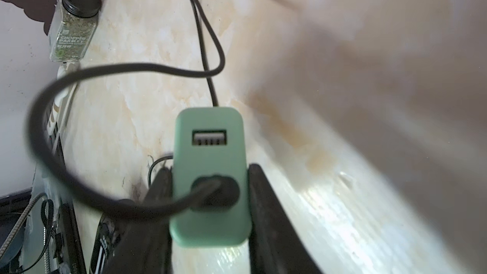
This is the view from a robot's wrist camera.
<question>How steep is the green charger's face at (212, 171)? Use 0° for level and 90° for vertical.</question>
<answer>53°</answer>
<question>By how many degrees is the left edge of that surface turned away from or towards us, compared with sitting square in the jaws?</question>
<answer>Away by 1°</answer>
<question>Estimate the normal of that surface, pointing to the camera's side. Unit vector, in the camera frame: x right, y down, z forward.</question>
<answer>(0.10, -0.23, -0.97)</answer>
